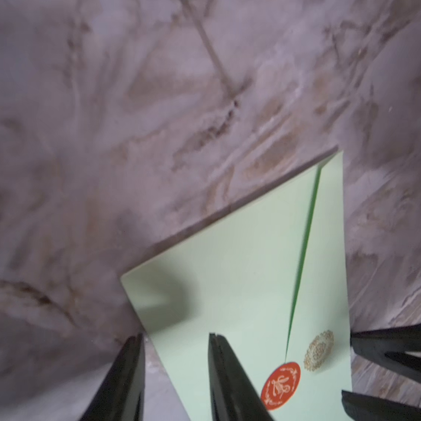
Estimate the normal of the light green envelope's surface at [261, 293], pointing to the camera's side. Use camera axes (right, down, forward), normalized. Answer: (0.50, 0.27, -0.82)
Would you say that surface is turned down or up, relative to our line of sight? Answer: down
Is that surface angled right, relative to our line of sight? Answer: yep
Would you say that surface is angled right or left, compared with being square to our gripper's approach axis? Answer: right
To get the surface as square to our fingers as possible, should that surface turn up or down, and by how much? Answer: turn it 11 deg down
